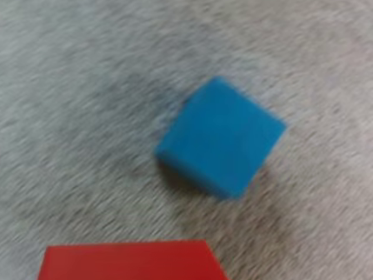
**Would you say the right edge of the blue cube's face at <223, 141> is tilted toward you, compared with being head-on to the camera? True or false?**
False

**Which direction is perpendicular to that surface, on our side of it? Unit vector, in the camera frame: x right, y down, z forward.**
(0.24, -0.11, -0.97)

